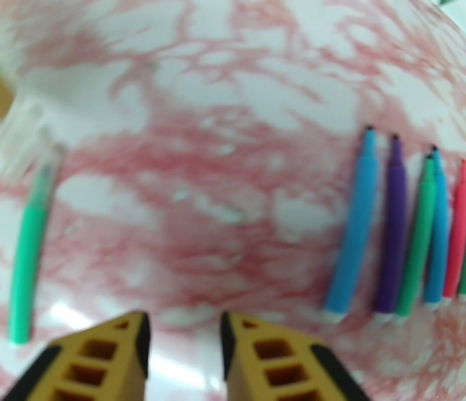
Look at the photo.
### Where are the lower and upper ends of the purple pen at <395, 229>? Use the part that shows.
<380, 321> and <393, 135>

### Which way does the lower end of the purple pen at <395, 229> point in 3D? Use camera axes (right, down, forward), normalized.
(-0.14, 0.98, -0.17)

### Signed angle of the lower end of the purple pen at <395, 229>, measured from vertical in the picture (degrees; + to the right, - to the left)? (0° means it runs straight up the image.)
-4

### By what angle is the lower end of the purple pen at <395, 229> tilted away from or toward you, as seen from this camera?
7 deg toward

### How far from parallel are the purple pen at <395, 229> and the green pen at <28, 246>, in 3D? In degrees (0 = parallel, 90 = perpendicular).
2 deg

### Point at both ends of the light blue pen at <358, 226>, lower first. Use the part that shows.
<330, 322> and <370, 126>

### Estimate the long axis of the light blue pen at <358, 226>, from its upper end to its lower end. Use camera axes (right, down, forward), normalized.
(-0.28, 0.94, -0.17)

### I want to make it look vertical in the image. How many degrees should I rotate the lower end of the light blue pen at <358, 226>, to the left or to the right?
turn it 11 deg right

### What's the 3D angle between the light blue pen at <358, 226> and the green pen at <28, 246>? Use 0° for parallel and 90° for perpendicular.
8 deg

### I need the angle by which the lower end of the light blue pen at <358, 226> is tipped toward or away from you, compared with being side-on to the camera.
12 deg toward

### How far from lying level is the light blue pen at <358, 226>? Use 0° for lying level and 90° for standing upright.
0 deg

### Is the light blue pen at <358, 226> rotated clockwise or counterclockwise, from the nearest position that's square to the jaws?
CW

